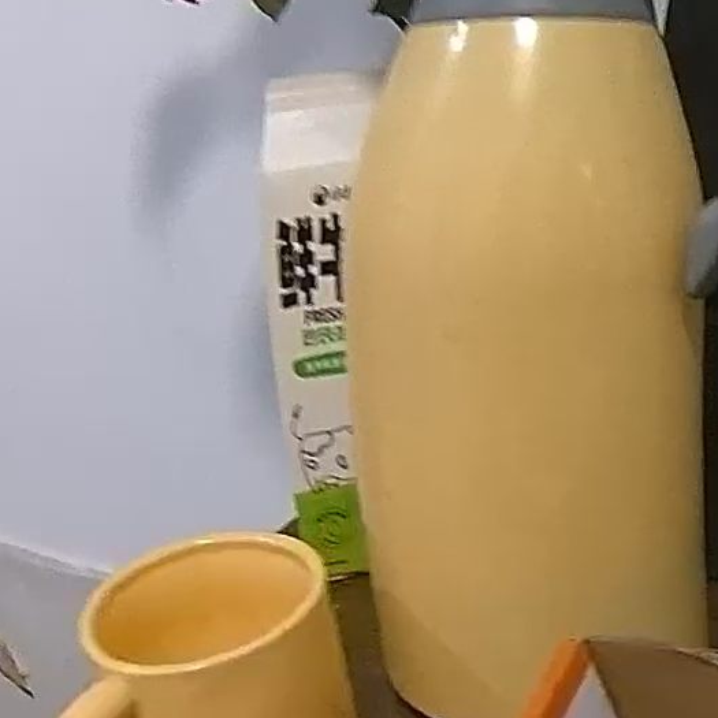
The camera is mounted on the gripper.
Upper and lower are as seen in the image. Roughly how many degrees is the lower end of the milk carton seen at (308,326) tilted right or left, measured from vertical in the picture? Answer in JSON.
{"direction": "right", "degrees": 3}
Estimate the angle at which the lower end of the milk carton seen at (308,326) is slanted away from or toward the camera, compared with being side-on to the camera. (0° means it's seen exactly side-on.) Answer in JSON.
{"direction": "away", "degrees": 11}
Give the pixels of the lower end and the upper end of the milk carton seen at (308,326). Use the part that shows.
(337,578) and (308,72)
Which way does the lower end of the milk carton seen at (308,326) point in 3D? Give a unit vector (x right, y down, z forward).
[0.08, 0.97, 0.22]
